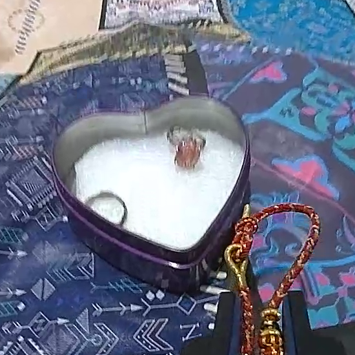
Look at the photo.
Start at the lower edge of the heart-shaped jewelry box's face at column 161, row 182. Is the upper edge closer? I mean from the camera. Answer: no
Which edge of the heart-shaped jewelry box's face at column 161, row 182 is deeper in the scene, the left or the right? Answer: left
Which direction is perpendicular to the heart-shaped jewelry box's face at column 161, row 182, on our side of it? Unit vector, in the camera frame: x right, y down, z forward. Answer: x=-0.11, y=-0.69, z=-0.72
